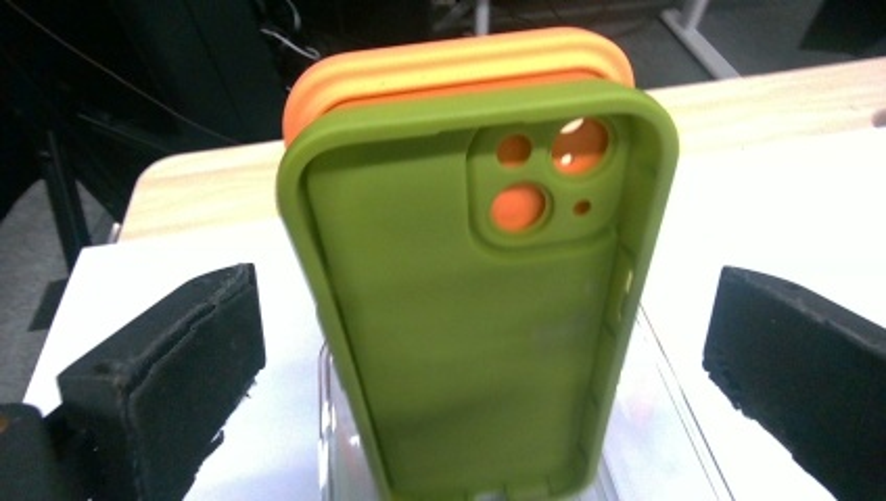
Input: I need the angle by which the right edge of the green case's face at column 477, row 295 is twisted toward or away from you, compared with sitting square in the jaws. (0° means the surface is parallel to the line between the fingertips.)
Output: Away by 7°.
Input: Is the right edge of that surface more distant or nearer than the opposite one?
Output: More distant.
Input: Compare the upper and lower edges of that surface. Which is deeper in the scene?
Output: Lower.
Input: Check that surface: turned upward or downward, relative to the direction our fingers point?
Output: Down.
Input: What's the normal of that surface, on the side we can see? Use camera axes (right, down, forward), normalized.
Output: x=0.12, y=0.57, z=-0.82
